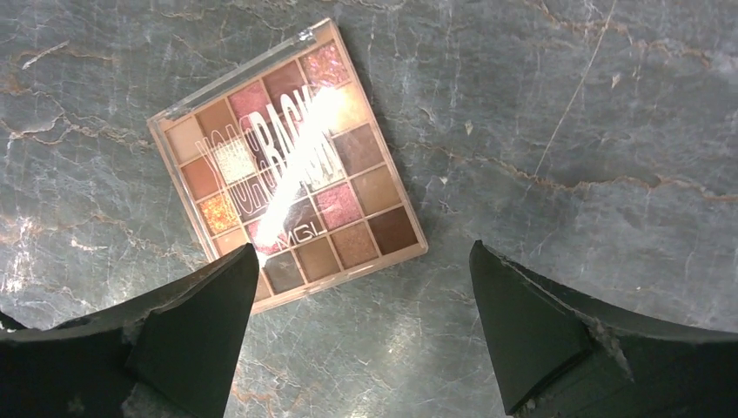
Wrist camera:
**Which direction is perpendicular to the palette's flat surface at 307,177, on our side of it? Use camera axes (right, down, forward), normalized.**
(-0.27, 0.13, -0.95)

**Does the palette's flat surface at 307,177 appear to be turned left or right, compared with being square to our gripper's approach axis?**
left

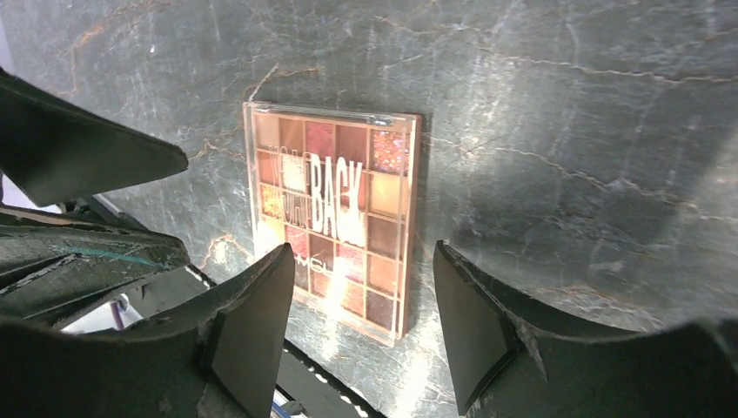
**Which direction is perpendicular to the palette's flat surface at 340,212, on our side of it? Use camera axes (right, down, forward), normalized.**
(-0.60, 0.25, -0.76)

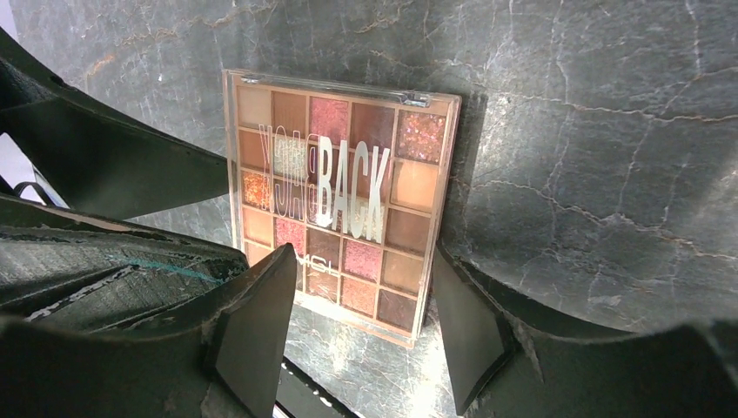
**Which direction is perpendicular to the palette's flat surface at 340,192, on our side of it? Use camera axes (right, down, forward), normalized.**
(-0.44, 0.30, -0.85)

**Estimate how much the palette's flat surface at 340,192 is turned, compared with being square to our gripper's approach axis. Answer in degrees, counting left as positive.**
30

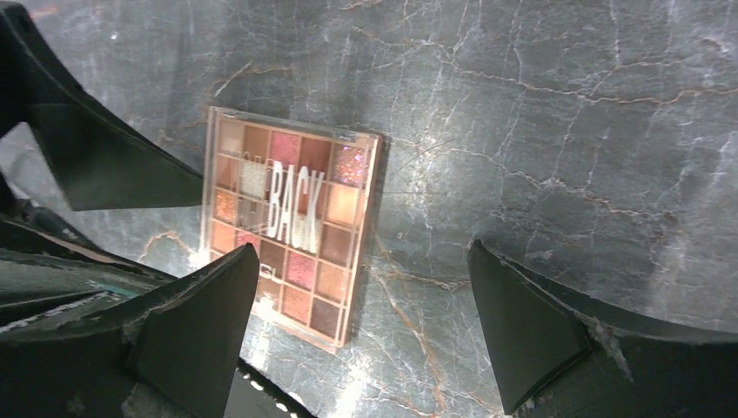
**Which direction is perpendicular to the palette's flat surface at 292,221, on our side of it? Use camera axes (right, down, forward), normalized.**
(-0.47, 0.12, -0.88)

